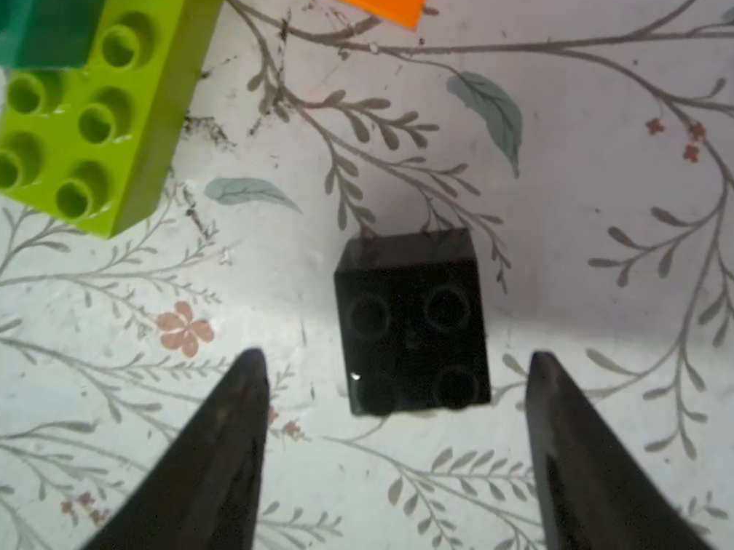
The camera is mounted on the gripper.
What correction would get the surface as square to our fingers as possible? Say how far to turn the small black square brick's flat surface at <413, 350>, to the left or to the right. 0°
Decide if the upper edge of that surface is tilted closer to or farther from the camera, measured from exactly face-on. closer to the camera
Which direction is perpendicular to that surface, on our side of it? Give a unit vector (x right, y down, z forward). (-0.07, 0.26, -0.96)
